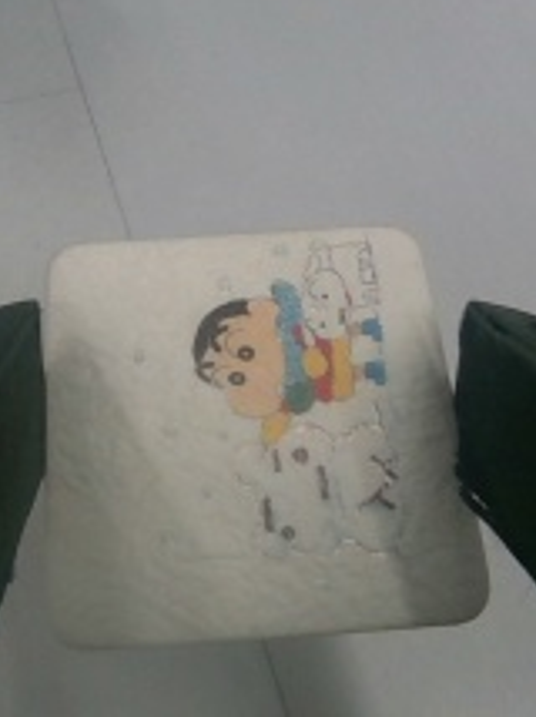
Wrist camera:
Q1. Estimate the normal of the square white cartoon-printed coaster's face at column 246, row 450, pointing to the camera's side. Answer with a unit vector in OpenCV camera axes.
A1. (0.07, -0.31, -0.95)

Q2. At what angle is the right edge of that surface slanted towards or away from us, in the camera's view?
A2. away from us by 3°

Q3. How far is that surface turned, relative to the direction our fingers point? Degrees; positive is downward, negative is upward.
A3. -40

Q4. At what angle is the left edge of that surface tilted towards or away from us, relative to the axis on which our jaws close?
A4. away from us by 2°

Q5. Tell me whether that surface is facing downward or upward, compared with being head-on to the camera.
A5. upward

